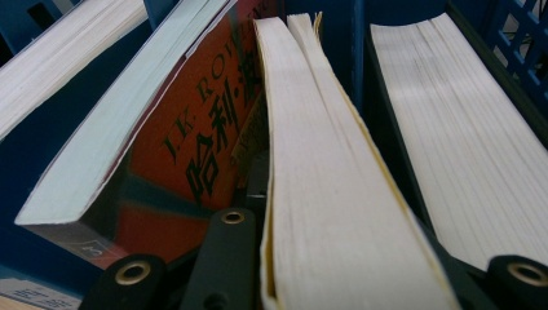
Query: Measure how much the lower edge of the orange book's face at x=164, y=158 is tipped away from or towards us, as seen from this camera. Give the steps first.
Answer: Normal (right, down, forward): x=0.96, y=0.03, z=-0.26
Result: away by 3°
